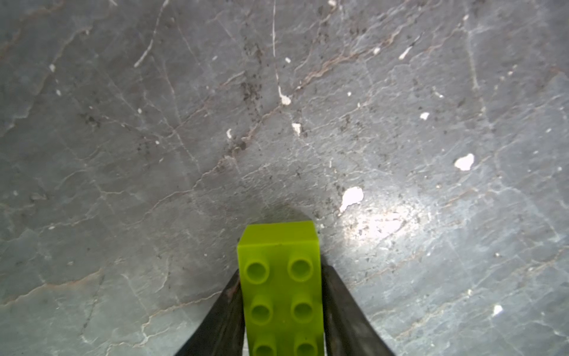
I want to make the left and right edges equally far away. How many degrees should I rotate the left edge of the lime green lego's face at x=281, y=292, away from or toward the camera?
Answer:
turn it 1 degree toward the camera
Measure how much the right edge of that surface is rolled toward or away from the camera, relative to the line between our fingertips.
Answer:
1 degree toward
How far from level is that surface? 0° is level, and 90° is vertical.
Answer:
4 degrees
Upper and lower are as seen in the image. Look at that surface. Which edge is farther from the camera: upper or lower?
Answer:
lower
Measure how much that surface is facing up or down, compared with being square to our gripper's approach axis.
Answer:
22 degrees up
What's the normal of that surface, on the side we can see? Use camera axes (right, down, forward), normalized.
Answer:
[0.00, 0.12, -0.99]
